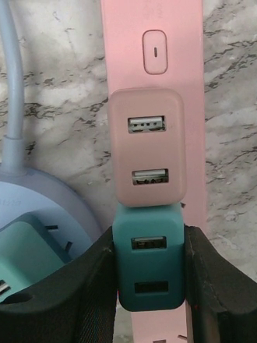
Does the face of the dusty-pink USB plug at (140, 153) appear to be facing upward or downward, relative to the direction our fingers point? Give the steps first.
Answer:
Normal (right, down, forward): (-0.07, 0.21, -0.98)
Fingers: (0.07, -0.73, 0.68)
Result: Up.
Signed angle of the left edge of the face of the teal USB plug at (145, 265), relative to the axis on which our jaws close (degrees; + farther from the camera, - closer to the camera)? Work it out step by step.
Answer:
Normal (right, down, forward): (-0.06, 0.21, -0.98)
Line between the fingertips: (0.99, 0.00, -0.11)
Result: -3
